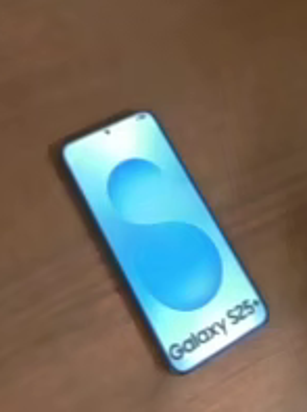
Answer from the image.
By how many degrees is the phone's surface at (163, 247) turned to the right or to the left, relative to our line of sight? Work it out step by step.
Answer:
Normal (right, down, forward): [0.29, -0.29, -0.91]
Result: 18 deg right
